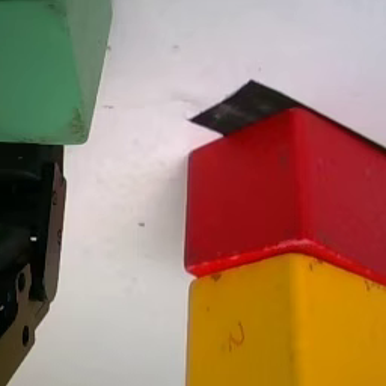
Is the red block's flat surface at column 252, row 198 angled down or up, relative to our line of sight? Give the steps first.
Normal (right, down, forward): x=-0.70, y=-0.38, z=-0.61
Result: up
